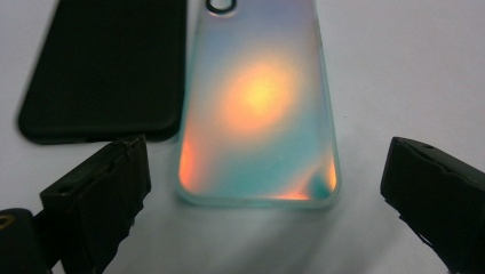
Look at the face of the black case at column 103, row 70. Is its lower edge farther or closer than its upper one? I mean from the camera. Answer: closer
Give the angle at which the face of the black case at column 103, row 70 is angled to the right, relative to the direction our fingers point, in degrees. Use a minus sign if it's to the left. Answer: 5
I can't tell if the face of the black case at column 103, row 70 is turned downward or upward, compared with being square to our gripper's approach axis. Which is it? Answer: up
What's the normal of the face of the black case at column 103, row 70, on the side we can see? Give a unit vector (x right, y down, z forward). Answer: [0.06, -0.40, -0.91]
